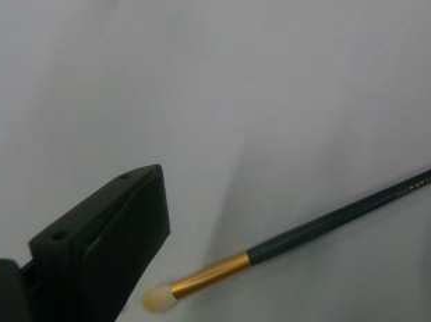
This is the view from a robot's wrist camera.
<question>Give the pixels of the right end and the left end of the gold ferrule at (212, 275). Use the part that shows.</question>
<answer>(248, 258) and (172, 293)</answer>
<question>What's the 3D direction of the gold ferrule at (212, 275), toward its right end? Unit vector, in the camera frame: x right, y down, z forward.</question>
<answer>[0.88, -0.43, -0.21]</answer>
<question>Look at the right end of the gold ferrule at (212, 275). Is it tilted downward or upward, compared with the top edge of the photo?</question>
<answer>Up.</answer>
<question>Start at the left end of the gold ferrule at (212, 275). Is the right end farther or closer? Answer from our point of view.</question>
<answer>Closer.</answer>
